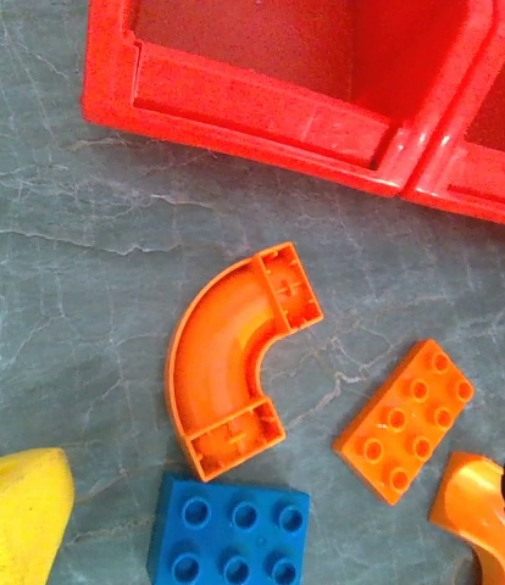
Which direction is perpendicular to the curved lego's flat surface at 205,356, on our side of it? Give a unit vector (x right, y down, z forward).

[0.20, -0.24, -0.95]

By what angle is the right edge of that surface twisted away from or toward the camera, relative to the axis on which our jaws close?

away by 16 deg

